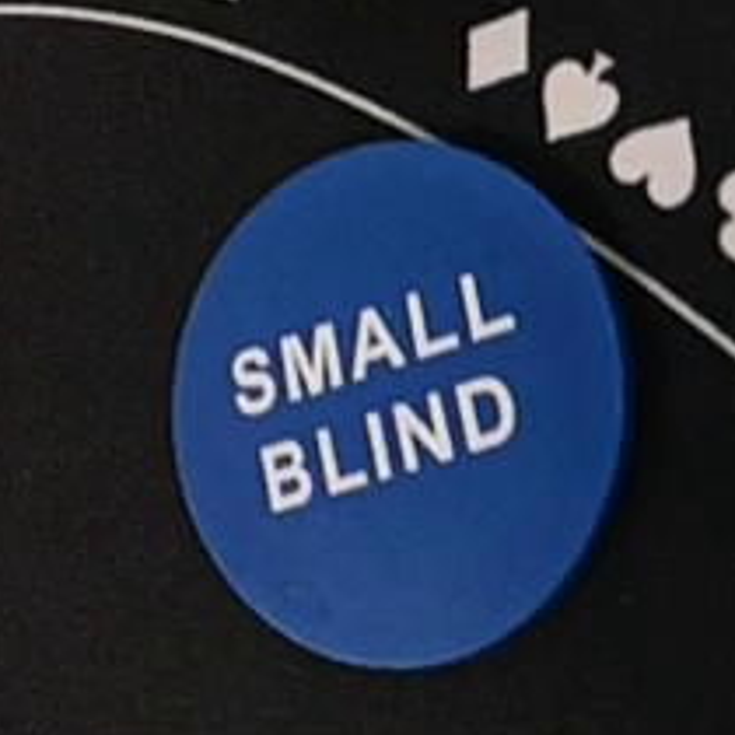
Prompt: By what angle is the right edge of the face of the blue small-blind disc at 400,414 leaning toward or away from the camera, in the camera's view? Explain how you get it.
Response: Normal (right, down, forward): (-0.48, -0.13, -0.87)
Result: 28 degrees toward the camera.

